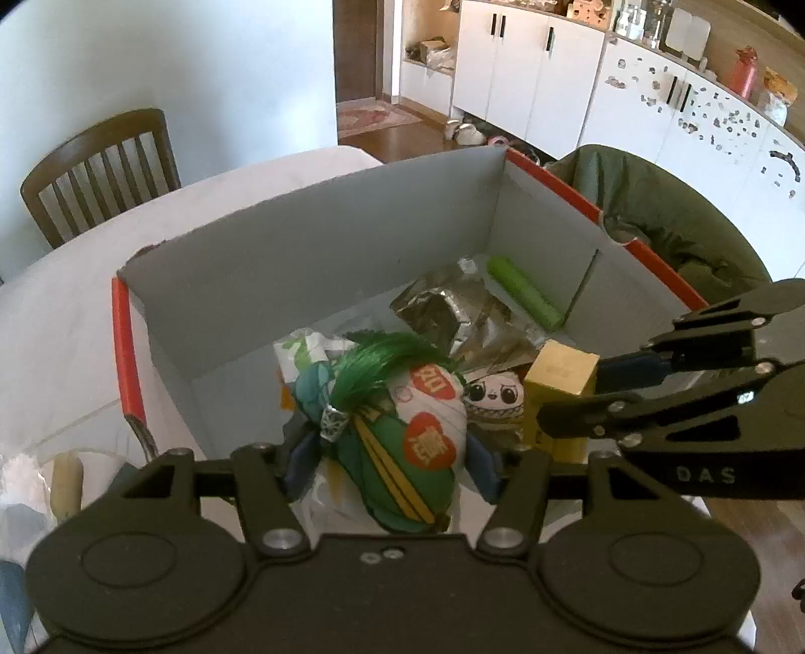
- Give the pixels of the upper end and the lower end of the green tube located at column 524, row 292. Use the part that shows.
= column 490, row 256 and column 556, row 329
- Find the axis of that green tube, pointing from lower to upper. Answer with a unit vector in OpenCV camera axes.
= x=-0.49, y=-0.72, z=0.50
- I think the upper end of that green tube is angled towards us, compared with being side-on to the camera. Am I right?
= no
